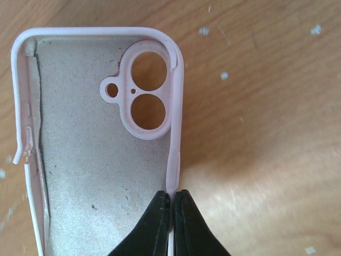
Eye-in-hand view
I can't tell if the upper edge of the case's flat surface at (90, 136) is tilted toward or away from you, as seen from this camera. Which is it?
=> Toward
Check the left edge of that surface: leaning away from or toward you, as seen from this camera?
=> Away
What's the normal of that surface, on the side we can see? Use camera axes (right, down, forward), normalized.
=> [-0.14, 0.22, -0.97]
